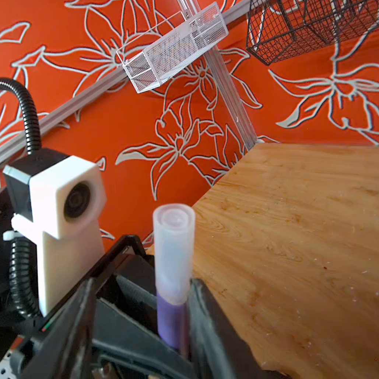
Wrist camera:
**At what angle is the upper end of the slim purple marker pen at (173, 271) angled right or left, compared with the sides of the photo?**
right by 1°

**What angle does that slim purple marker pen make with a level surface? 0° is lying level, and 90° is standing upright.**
60°

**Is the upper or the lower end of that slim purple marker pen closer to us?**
upper

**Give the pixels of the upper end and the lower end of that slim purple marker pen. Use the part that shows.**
(174, 203) and (171, 354)

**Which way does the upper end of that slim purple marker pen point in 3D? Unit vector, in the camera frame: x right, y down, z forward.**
x=0.05, y=-0.85, z=-0.52

